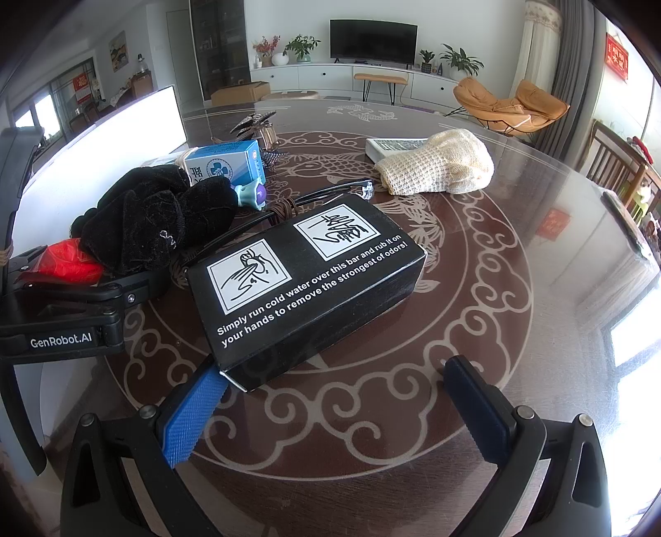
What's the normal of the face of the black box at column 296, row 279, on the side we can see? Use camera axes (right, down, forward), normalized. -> [-0.03, -0.63, -0.77]
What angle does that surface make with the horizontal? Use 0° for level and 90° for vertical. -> 1 deg
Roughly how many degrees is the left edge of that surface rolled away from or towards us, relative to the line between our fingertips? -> Away from us by 1 deg
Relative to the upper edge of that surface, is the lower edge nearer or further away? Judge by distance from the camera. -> Nearer
